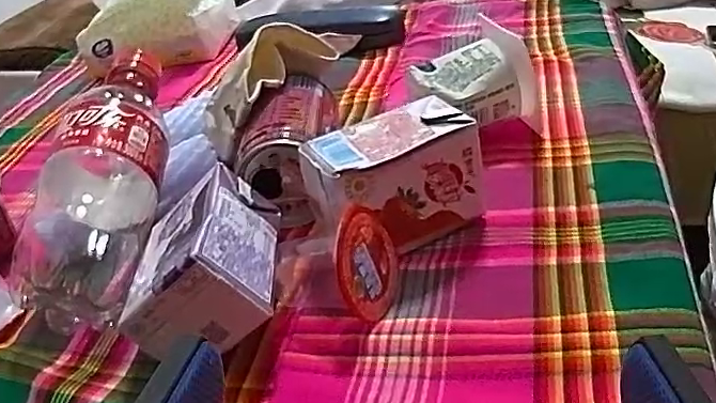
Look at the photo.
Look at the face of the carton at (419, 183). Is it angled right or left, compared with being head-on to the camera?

Right

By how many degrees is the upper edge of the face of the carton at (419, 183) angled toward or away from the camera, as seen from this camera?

Toward the camera by 28°

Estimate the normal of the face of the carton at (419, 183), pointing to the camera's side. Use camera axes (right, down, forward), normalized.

(0.40, 0.44, -0.81)

